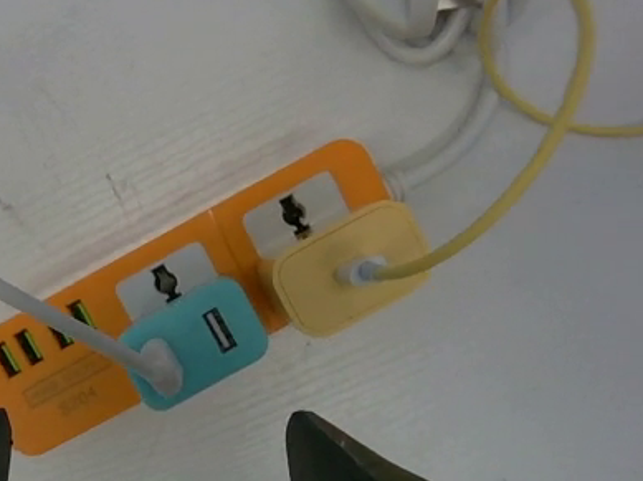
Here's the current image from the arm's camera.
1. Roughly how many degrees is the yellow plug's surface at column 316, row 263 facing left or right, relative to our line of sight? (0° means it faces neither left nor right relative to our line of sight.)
right by 11 degrees
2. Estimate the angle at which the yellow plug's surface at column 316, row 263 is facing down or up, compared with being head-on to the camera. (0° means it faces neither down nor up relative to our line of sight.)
up by 2 degrees
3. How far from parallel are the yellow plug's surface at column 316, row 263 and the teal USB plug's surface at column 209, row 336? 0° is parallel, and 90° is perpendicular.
9 degrees
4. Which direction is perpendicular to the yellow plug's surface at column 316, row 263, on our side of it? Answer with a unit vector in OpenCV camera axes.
[0.19, -0.06, -0.98]
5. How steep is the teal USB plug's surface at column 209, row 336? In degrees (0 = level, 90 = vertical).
11 degrees
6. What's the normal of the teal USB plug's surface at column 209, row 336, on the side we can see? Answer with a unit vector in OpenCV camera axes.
[0.18, -0.21, -0.96]
